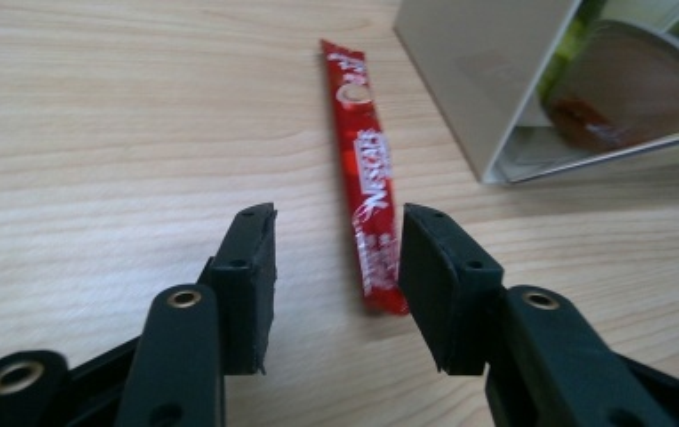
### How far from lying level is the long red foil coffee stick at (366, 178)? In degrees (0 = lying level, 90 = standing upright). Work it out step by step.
Ends: upper (343, 35); lower (387, 316)
Axis, lower to upper (right, down, forward): (-0.09, -0.84, 0.54)
Up: (0.25, -0.53, -0.81)
Result: 1°

